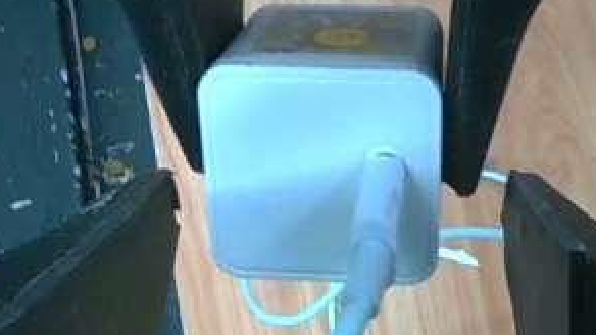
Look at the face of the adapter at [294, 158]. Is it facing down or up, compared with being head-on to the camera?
Down.
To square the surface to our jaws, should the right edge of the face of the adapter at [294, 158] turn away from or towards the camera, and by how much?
Turn it 2° away from the camera.
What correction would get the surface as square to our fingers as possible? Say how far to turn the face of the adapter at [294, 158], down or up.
Turn it 31° down.
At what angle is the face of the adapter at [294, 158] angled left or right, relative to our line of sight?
8° left.
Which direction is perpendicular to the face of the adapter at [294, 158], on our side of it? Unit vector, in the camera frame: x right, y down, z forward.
(-0.12, 0.42, -0.90)
